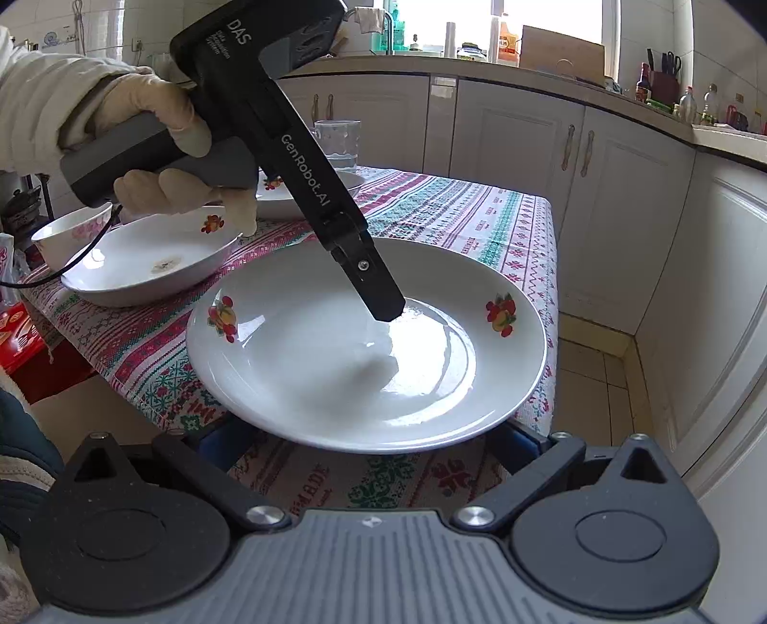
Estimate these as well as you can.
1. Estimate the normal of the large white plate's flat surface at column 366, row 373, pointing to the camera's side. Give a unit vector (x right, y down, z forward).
x=0.05, y=-0.81, z=-0.59
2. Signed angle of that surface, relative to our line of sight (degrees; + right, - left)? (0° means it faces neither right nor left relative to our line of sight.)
2
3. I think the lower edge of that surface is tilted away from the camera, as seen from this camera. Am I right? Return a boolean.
False
